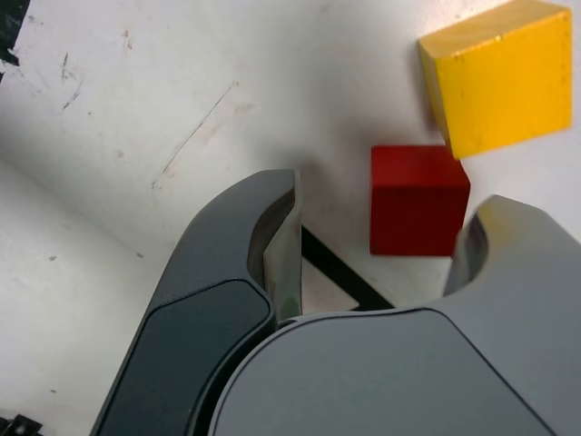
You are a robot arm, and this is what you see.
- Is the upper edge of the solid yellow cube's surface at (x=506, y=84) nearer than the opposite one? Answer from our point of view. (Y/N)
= Y
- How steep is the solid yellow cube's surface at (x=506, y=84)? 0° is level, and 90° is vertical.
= 3°
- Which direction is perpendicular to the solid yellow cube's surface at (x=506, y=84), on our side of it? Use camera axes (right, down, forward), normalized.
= [-0.14, 0.55, -0.83]
